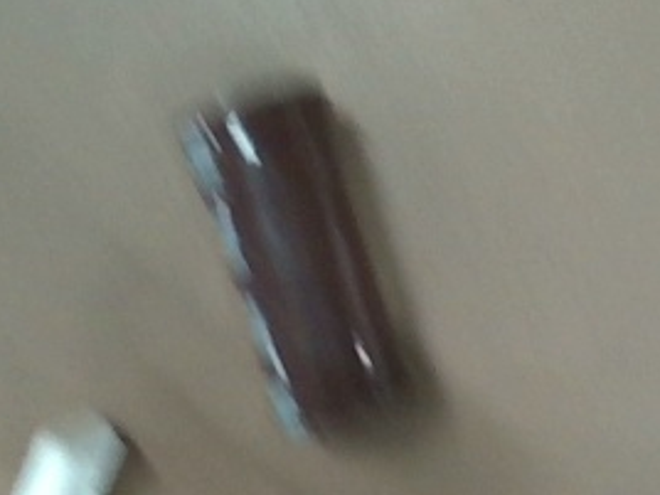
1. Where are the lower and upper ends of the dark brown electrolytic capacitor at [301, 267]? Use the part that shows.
[356, 424] and [242, 99]
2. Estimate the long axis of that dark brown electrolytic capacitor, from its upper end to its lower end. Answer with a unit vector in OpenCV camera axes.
[0.33, 0.94, -0.09]
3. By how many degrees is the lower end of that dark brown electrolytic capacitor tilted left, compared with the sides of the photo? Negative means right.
-19
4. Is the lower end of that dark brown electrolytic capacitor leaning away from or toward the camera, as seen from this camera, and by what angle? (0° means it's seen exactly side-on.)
Toward by 5 degrees
